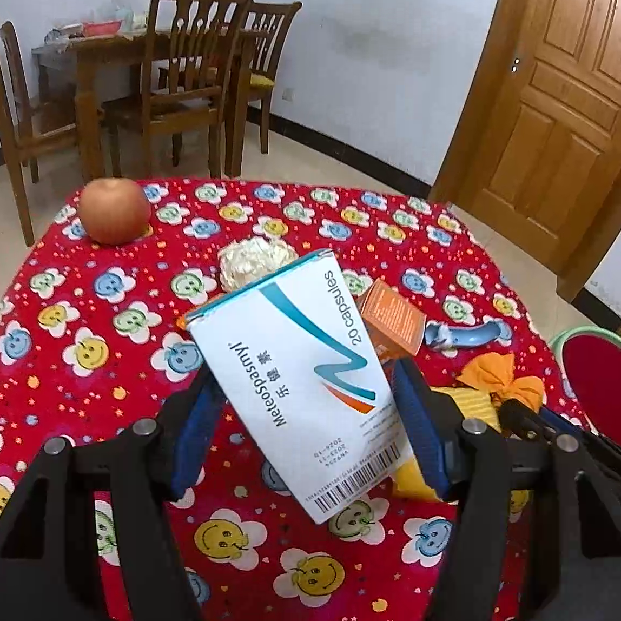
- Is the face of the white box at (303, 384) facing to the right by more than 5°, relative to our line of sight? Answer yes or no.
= Yes
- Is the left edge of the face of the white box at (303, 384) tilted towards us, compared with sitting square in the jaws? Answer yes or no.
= Yes
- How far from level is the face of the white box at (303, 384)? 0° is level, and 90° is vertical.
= 46°
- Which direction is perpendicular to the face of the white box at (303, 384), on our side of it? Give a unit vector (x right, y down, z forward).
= [0.38, 0.06, -0.92]
